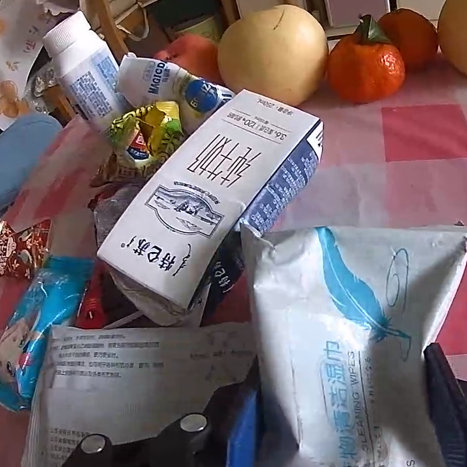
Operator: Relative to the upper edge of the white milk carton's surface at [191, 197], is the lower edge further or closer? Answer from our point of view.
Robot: Closer
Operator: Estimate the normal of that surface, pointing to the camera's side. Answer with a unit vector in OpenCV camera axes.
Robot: (-0.05, -0.52, -0.85)
